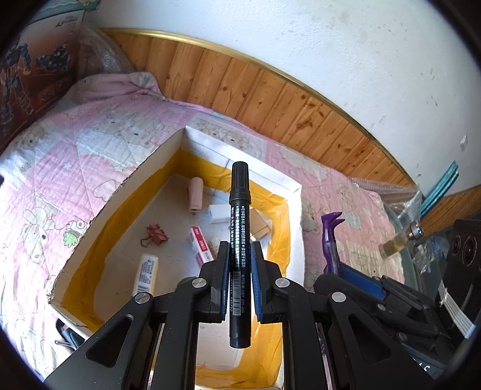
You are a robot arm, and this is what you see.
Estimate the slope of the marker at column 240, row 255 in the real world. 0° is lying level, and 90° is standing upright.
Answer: 13°
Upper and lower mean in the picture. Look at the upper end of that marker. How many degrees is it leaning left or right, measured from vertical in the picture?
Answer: 0°
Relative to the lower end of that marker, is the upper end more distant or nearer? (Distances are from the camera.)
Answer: More distant
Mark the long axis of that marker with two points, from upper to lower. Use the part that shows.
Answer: column 239, row 161 and column 240, row 348
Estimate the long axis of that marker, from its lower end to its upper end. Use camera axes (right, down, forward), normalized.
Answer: [-0.01, -0.90, 0.43]
